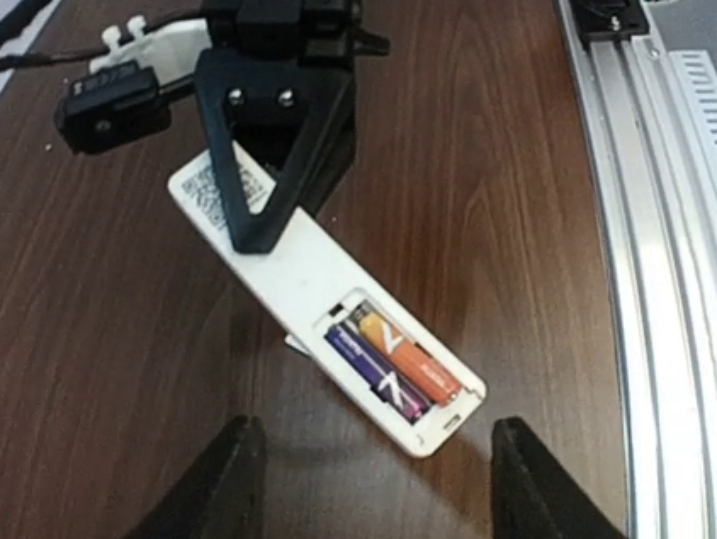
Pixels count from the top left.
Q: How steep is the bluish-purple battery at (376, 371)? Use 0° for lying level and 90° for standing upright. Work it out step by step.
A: Ends: left (332, 327); right (422, 415)
Axis, right to left (right, down, forward): [-0.69, -0.66, 0.29]
Up: [-0.22, -0.46, -0.86]
Result: 12 deg
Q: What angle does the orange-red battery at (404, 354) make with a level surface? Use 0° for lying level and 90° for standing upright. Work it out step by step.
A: Ends: left (356, 310); right (453, 398)
Axis, right to left (right, down, forward): [-0.70, -0.64, 0.30]
Up: [-0.22, -0.46, -0.86]
Result: 11 deg
